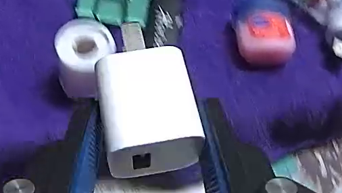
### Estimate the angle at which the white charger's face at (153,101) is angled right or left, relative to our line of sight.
3 degrees right

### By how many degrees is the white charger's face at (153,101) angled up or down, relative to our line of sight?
23 degrees up

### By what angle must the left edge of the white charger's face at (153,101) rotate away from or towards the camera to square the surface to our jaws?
Turn it 1 degree away from the camera

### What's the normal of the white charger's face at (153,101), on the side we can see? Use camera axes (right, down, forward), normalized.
(0.09, -0.39, -0.92)

